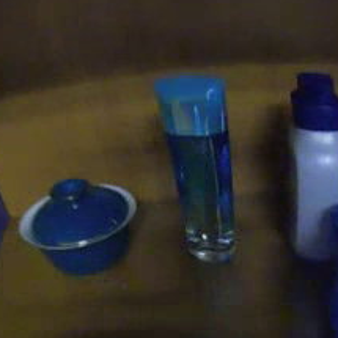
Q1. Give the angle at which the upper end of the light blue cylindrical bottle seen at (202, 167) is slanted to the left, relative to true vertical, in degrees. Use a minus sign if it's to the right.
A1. 0

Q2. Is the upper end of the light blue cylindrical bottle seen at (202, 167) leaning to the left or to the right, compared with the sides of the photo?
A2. To the left.

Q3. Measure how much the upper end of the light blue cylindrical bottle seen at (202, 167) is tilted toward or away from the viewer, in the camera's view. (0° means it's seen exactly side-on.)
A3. 34° toward the viewer.

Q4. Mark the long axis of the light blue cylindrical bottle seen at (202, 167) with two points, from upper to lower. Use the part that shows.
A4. (186, 75) and (213, 261)

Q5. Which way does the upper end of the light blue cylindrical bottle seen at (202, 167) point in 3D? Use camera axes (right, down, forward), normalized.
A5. [-0.13, -0.83, -0.54]

